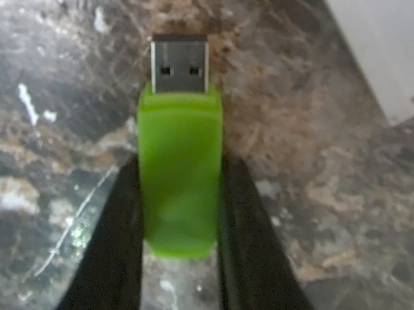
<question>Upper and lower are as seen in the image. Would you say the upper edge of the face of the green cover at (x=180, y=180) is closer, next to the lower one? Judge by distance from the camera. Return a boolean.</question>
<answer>true</answer>
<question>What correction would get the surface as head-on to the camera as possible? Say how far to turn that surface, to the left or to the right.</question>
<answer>0 deg</answer>
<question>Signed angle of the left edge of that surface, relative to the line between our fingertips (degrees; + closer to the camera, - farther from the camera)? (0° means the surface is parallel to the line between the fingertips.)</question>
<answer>1</answer>
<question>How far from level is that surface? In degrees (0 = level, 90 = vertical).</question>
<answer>5 deg</answer>
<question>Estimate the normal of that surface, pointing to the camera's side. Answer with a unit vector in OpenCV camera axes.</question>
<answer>(0.06, 0.61, -0.79)</answer>
